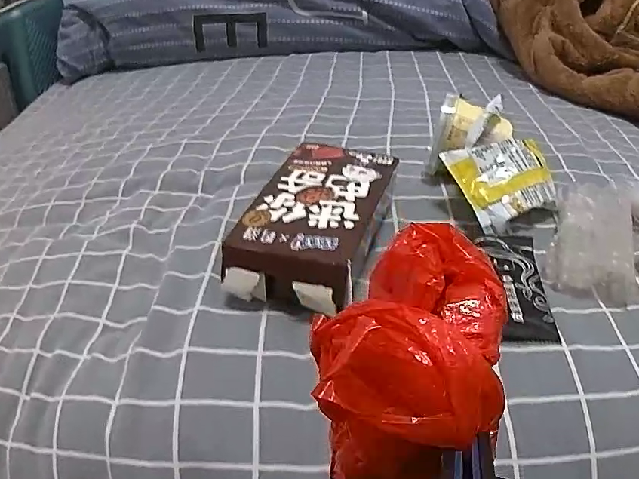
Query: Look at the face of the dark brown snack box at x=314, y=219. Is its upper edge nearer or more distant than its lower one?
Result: More distant.
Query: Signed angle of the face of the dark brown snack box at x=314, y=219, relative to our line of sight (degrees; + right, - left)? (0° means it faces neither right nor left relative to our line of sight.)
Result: -2
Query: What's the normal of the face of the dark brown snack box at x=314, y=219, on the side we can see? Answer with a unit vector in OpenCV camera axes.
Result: [-0.02, -0.78, -0.63]
